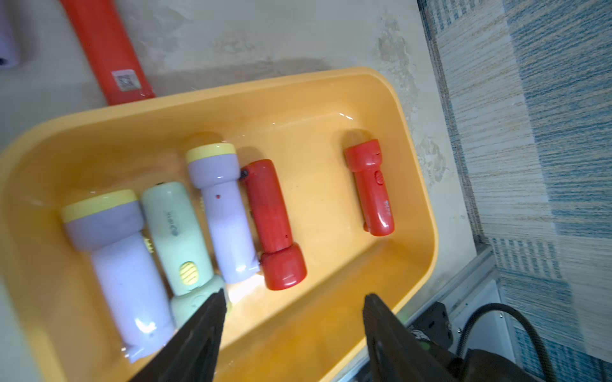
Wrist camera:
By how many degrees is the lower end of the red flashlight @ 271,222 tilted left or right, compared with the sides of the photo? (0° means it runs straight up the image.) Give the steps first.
Ends: lower 287,288; upper 256,161
Result: right by 14°
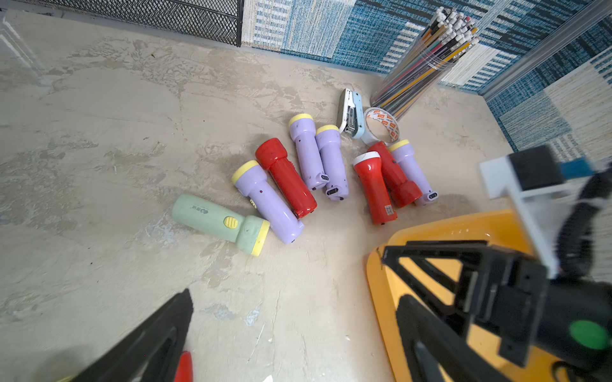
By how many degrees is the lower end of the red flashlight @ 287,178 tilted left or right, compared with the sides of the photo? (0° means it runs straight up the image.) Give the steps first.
Ends: lower 309,213; upper 264,142
Result: right by 32°
